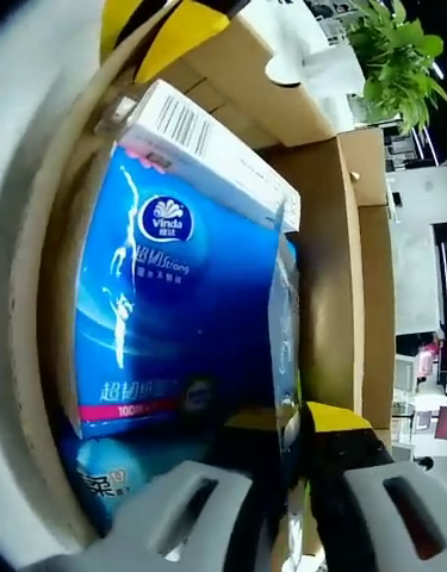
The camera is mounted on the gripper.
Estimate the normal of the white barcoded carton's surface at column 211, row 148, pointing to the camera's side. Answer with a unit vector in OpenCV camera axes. [0.74, -0.10, -0.67]
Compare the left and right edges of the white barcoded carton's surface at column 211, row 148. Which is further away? Right
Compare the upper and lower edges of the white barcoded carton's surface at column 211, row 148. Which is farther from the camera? Upper
